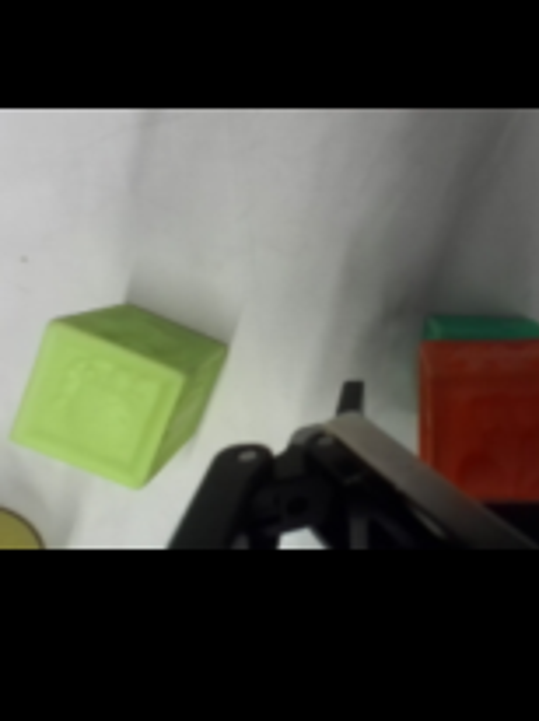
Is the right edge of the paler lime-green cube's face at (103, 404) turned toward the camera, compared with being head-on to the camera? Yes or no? Yes.
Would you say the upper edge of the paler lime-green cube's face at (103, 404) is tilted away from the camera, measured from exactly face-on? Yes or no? No.
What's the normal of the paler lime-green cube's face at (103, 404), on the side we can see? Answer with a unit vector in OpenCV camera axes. [-0.23, 0.23, -0.95]
